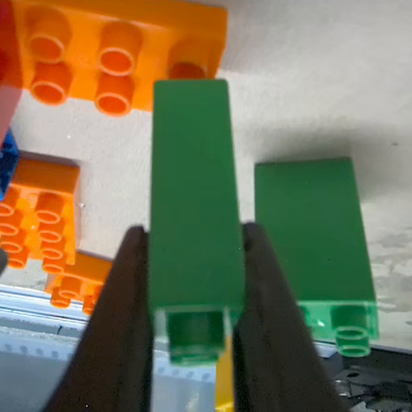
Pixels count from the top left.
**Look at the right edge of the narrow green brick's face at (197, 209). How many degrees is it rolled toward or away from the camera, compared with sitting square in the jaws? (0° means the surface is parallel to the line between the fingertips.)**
2° away

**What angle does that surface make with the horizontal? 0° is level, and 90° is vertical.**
83°

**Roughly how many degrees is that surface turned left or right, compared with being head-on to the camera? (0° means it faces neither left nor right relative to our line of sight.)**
3° right

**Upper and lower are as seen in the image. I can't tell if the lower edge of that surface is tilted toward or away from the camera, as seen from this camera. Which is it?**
toward

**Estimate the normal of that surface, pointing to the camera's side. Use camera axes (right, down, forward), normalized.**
x=0.06, y=-0.30, z=-0.95

